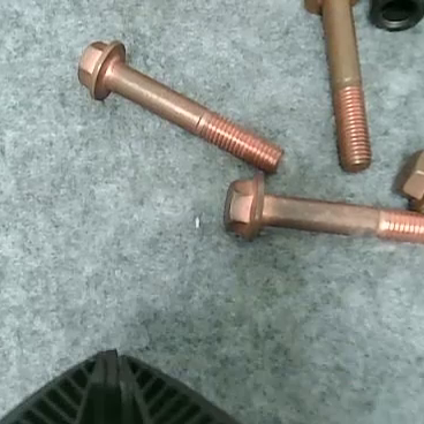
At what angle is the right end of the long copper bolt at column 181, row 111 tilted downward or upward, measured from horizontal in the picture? Downward by 29 deg
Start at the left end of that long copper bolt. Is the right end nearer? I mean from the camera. Yes
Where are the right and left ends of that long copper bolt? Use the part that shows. column 277, row 164 and column 82, row 55
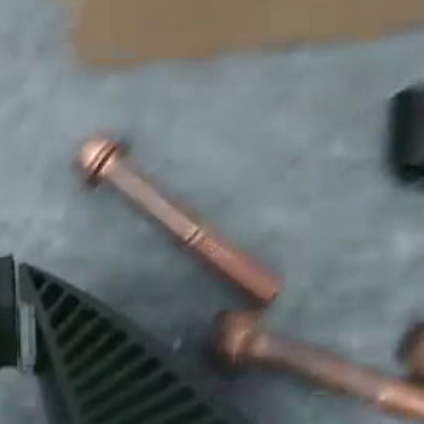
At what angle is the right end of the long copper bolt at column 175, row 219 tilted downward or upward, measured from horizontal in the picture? Downward by 37 deg
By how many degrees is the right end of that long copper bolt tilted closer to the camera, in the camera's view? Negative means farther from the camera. 6
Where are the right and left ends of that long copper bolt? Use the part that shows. column 276, row 296 and column 81, row 147
